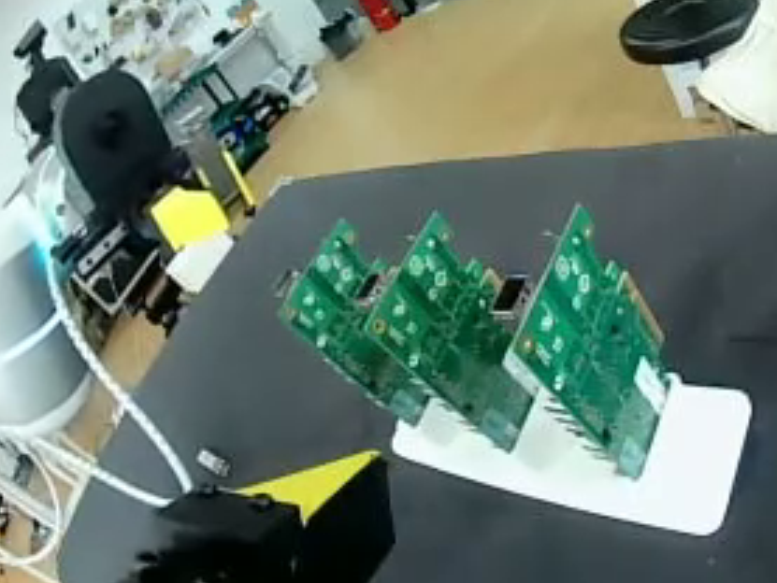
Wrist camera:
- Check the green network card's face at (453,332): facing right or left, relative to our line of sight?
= right
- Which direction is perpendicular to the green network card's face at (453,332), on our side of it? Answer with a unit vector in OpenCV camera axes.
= x=0.59, y=0.04, z=-0.81
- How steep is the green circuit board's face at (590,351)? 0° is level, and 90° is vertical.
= 89 degrees
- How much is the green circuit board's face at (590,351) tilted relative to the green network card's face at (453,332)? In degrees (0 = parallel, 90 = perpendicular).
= 2 degrees
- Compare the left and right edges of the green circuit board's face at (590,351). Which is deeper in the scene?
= right
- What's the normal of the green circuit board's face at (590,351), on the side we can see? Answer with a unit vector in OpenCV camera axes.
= x=0.62, y=0.07, z=-0.78
